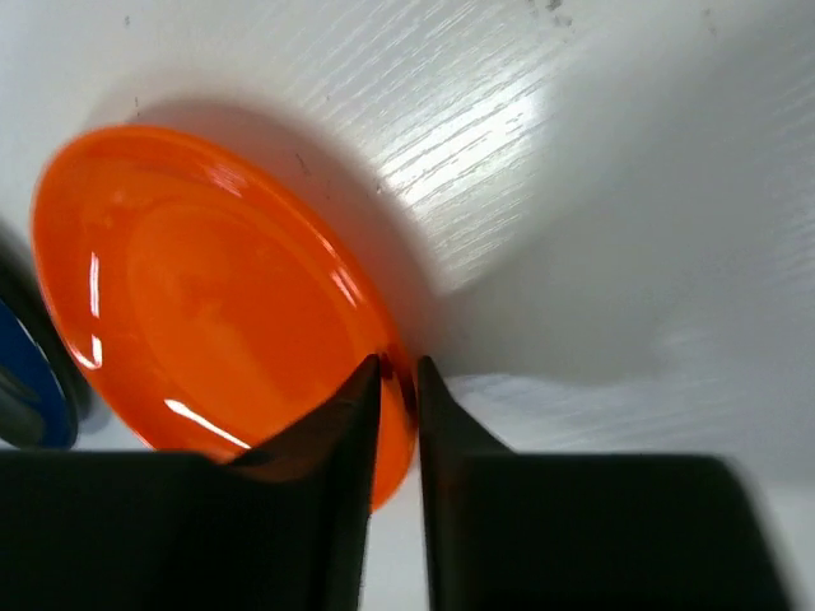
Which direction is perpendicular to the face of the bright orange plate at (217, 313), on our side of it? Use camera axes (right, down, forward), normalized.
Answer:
[-0.40, 0.49, -0.77]
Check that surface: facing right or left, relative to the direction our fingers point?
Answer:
Left.
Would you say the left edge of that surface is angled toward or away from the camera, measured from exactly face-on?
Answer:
Away.
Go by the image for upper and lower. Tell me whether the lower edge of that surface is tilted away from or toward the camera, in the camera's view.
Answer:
Away.
